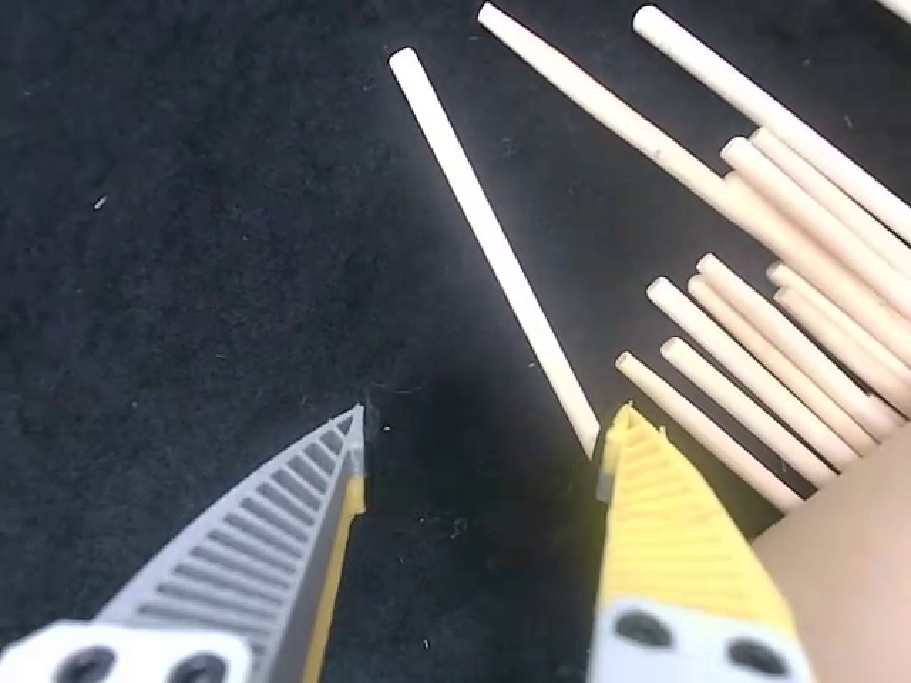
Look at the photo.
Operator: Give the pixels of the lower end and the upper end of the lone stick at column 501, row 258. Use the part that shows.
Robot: column 598, row 452 and column 399, row 51
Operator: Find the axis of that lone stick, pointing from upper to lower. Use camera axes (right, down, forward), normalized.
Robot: (0.45, 0.89, 0.09)
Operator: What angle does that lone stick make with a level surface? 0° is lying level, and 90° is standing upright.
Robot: 0°
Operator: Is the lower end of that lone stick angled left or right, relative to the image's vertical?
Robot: right
